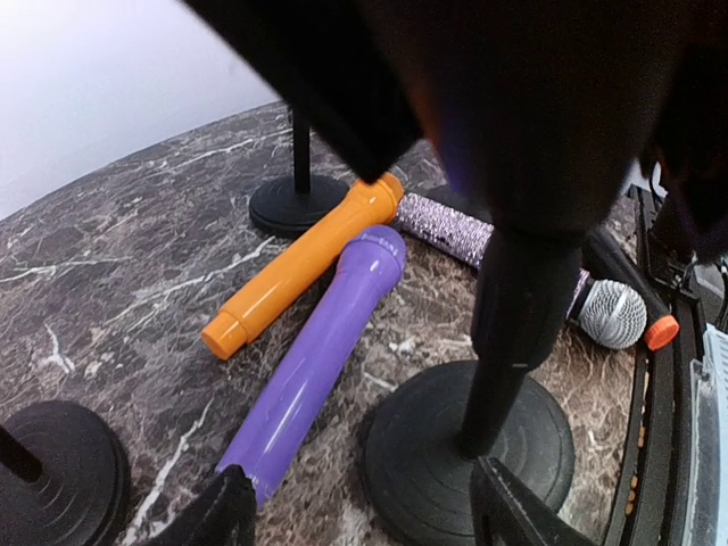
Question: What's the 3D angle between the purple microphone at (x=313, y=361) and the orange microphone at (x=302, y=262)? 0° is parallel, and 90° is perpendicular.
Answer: 10°.

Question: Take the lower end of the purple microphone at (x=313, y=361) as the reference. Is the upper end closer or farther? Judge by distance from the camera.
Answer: Farther.

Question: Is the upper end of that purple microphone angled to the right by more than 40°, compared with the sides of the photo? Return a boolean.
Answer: False

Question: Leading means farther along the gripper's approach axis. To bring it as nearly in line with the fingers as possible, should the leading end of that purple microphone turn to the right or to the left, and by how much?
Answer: Turn it to the left by 23°.

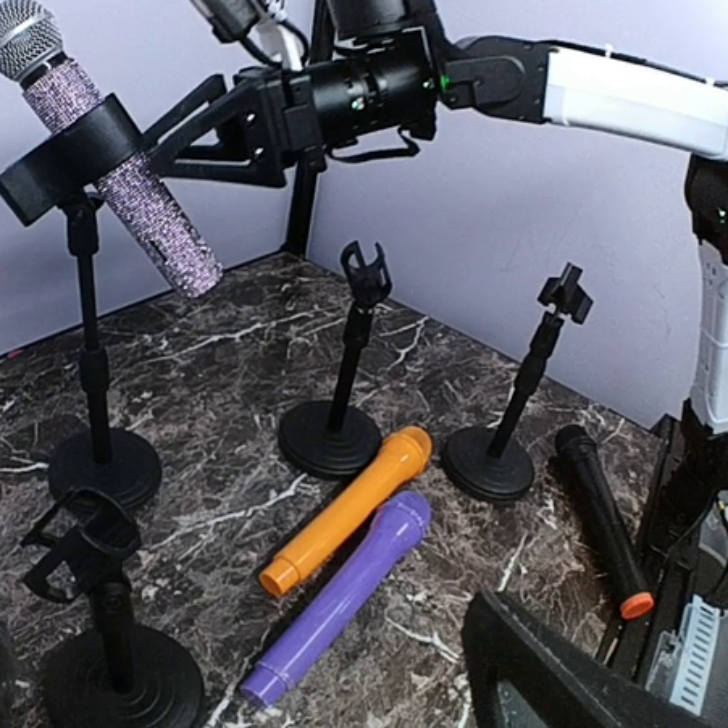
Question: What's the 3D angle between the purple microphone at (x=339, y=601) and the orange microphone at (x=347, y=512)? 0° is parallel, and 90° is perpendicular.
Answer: 4°.

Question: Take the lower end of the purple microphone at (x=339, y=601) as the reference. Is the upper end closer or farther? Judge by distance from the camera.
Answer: Farther.

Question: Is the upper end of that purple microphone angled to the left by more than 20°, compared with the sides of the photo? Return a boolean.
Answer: False

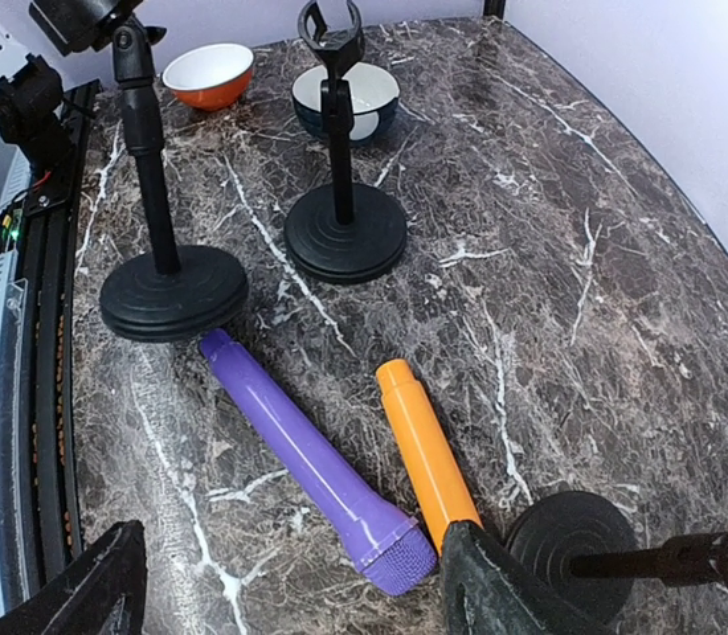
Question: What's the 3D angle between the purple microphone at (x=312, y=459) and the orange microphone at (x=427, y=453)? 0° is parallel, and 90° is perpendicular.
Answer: 22°.

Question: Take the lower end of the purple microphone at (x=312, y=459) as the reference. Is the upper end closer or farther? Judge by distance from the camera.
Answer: Farther.

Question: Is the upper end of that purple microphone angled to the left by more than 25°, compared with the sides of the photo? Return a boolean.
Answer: True

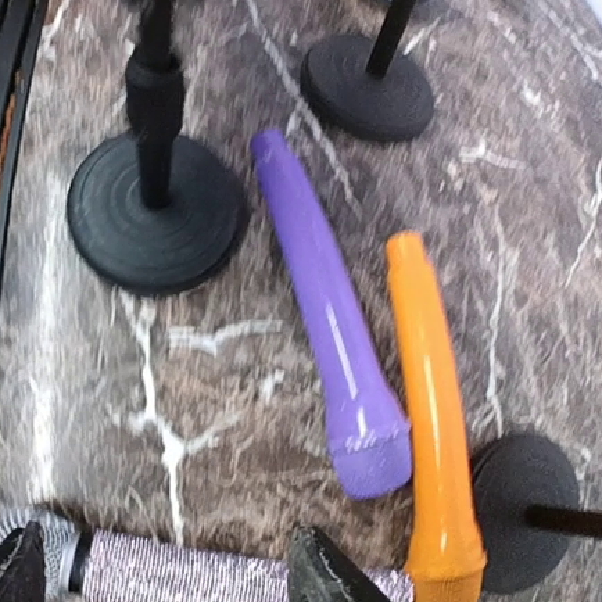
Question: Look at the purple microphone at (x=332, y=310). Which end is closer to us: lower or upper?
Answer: The lower end.

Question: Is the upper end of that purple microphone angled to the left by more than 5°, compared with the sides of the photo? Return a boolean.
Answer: True

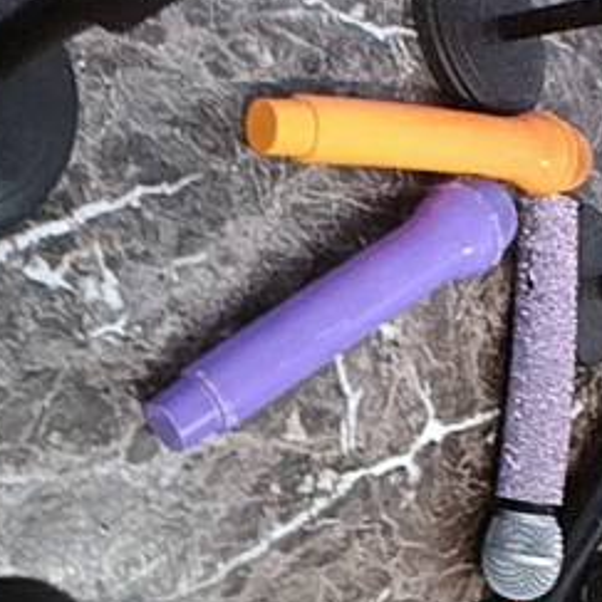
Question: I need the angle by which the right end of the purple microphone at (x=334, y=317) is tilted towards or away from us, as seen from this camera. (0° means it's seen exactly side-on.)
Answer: Away from us by 37°.

